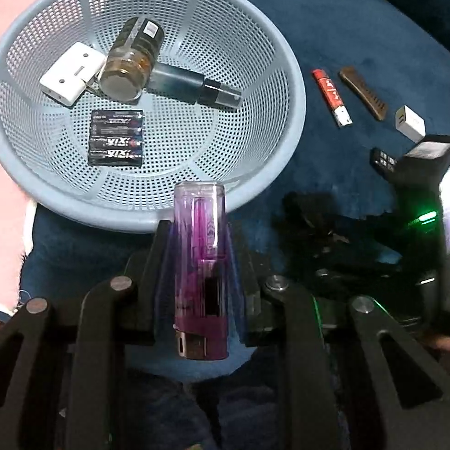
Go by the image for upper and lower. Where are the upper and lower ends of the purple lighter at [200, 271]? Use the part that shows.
[201, 181] and [200, 360]
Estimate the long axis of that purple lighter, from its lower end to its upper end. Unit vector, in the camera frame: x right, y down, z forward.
[-0.01, -1.00, 0.09]
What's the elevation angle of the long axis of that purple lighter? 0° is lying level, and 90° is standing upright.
4°.
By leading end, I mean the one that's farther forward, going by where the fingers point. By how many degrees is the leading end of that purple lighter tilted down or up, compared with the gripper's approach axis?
56° up.
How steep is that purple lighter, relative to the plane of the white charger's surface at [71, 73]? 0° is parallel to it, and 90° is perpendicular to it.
3°.
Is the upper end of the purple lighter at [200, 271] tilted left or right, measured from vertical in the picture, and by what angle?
0°.
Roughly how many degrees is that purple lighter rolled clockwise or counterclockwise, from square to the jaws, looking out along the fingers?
0°.
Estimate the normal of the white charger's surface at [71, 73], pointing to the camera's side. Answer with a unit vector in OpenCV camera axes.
[0.44, -0.14, -0.89]
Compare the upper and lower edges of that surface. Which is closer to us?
The lower edge.
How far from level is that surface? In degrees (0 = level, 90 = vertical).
9°.
